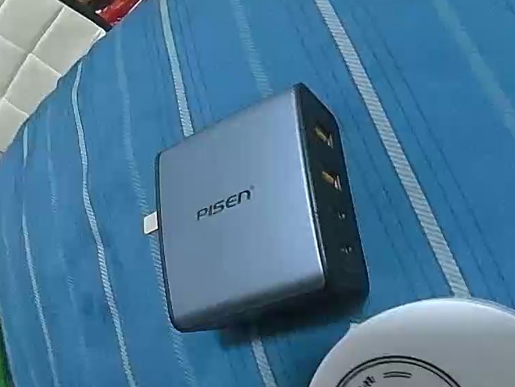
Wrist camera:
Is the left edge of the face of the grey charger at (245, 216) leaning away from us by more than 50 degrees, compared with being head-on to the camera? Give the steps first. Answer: Normal (right, down, forward): x=-0.53, y=-0.21, z=-0.82
Result: Nope.
